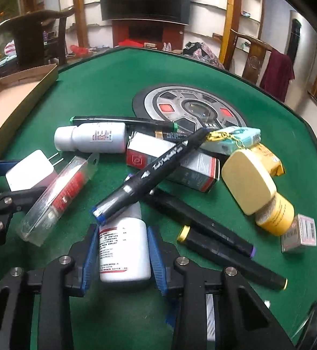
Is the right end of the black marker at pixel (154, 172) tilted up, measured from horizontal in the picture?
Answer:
Yes
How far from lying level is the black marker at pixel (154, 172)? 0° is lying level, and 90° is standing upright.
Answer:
1°
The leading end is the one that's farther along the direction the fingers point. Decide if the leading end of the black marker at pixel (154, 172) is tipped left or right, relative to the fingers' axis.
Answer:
Right
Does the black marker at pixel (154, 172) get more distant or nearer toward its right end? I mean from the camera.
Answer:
More distant
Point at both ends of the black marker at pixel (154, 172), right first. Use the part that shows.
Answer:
(211, 125) and (95, 219)
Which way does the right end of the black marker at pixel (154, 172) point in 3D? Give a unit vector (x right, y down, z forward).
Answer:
x=0.66, y=-0.54, z=0.53
